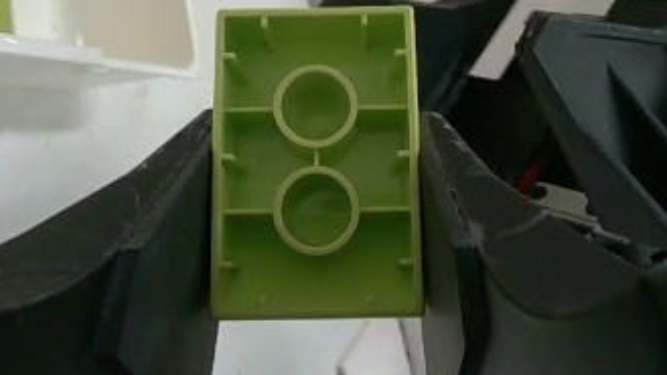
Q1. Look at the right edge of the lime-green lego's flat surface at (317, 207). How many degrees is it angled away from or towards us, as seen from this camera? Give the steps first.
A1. Normal (right, down, forward): x=-0.06, y=-0.22, z=-0.97
Result: Towards by 4 deg

